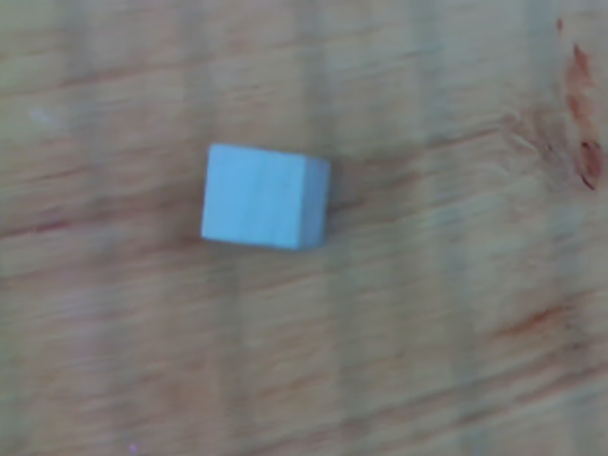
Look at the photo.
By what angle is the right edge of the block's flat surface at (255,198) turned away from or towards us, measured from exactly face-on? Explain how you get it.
Normal (right, down, forward): [-0.23, -0.01, -0.97]
Result: 16 degrees towards us.
